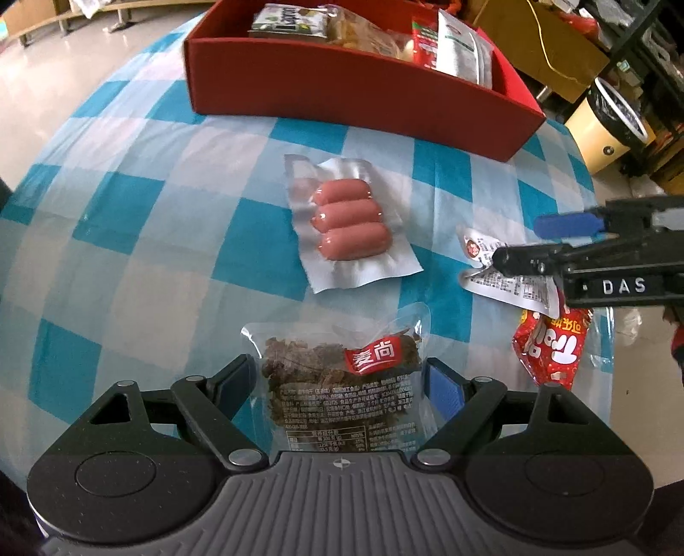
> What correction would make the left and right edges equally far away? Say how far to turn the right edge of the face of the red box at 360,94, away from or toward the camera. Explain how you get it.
Normal (right, down, forward): x=0.02, y=0.93, z=-0.36
Result: Turn it 4° toward the camera.
